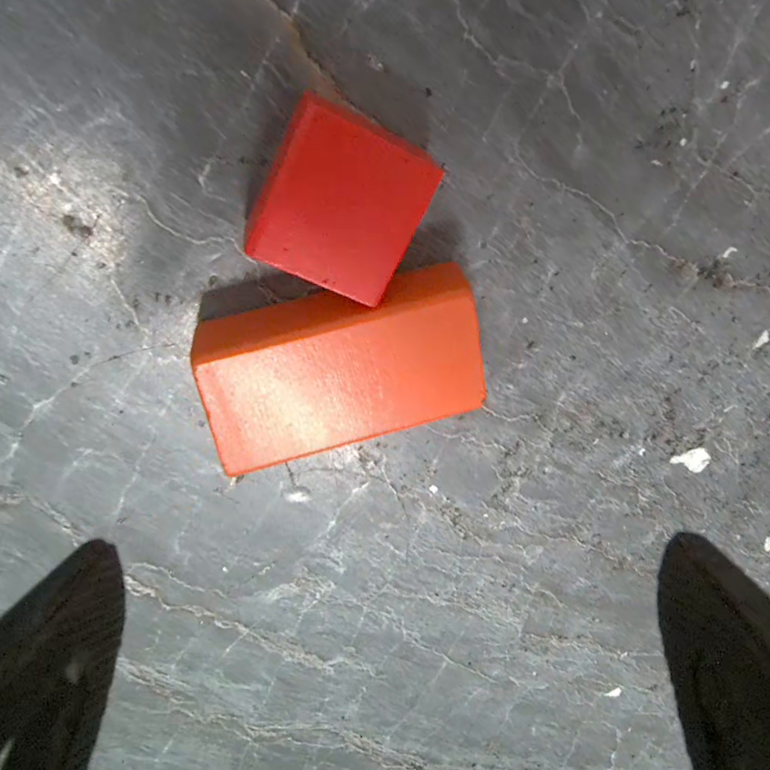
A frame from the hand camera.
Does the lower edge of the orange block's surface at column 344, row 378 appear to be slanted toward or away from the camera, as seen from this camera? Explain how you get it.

Normal (right, down, forward): x=0.18, y=0.54, z=-0.83
Result: Away from the camera.

